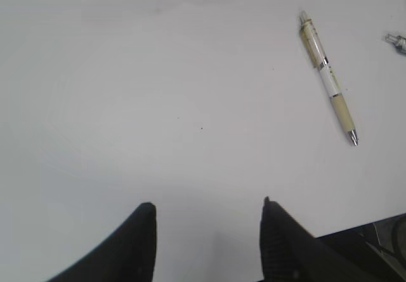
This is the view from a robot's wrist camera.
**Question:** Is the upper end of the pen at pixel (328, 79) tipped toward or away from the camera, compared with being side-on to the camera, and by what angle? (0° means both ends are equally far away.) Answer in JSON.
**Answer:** {"direction": "away", "degrees": 6}

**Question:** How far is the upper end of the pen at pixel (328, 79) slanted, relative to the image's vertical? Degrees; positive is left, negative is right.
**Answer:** 23

